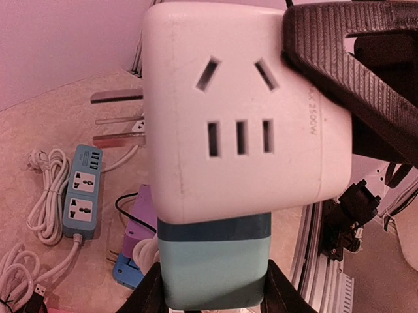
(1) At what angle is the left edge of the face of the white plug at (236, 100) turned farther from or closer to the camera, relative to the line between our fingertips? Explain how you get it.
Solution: Normal (right, down, forward): x=0.16, y=0.16, z=-0.97
Line between the fingertips: x=1.00, y=-0.02, z=-0.01
Result: Closer to the camera by 9°
